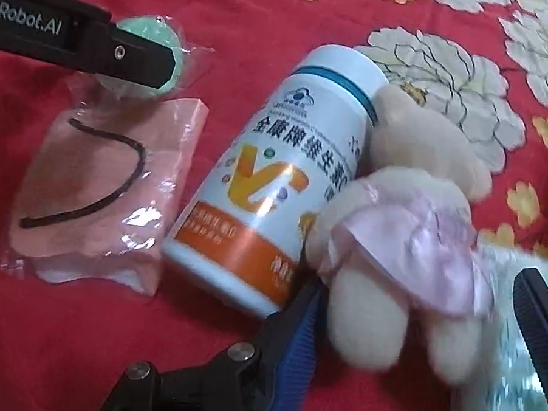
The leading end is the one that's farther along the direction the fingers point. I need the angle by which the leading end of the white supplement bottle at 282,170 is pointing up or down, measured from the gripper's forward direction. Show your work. Ends: upper 362,53; lower 213,292
Axis, lower to upper (right, down, forward): [0.49, -0.81, 0.33]
Fingers: [0.38, -0.32, 0.87]
Result: Up by 40°
